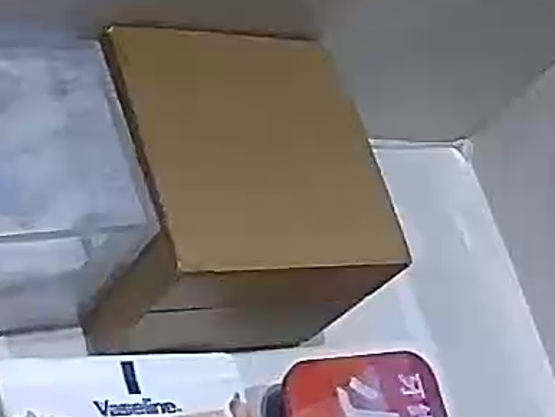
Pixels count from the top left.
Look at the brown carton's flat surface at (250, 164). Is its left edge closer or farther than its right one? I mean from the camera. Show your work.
Normal (right, down, forward): x=0.51, y=-0.41, z=-0.76
Result: closer
